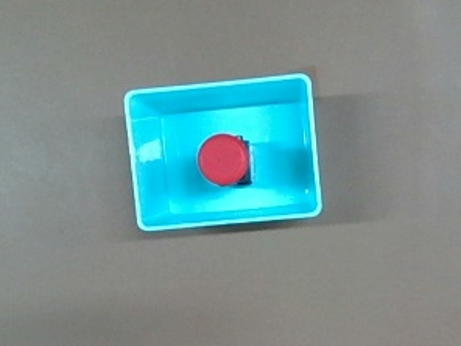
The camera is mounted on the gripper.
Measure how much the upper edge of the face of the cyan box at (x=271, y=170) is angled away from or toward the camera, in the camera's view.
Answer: away by 3 degrees
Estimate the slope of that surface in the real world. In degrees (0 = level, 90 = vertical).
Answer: 0 degrees
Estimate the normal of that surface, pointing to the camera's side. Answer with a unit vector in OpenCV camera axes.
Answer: x=-0.14, y=-0.04, z=-0.99
